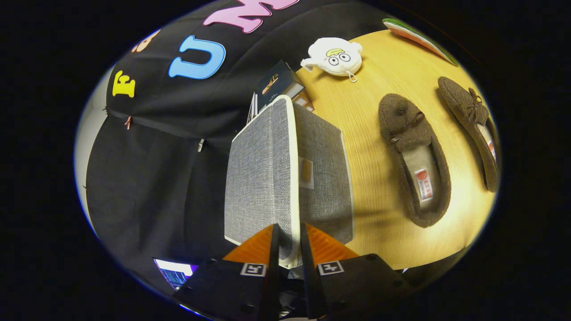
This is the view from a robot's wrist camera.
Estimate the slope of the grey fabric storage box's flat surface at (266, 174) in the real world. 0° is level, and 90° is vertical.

2°.

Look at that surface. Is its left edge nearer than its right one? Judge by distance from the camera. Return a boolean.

False

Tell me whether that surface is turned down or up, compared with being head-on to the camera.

Up.

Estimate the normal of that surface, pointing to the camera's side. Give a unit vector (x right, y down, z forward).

(-0.77, -0.22, -0.60)

